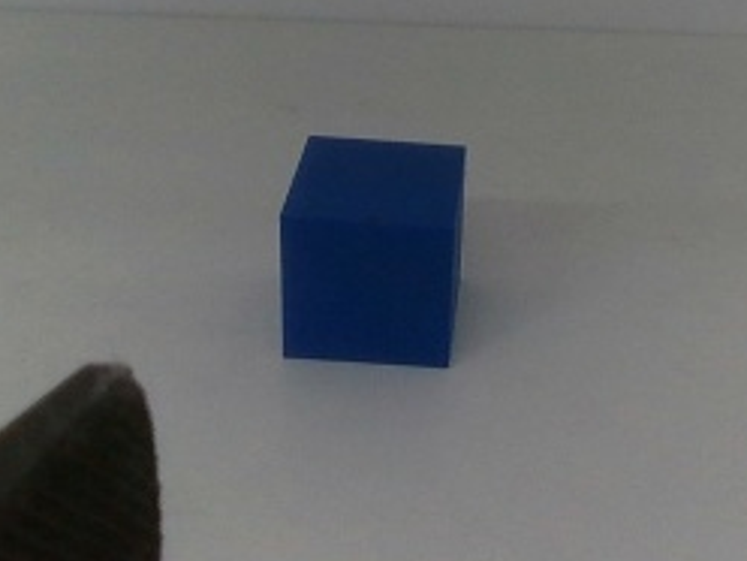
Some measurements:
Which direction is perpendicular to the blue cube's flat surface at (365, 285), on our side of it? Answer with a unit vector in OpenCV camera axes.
x=-0.10, y=0.61, z=-0.78

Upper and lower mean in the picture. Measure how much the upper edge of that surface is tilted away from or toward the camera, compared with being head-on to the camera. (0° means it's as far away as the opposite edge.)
38° toward

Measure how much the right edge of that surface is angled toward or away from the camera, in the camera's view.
8° toward

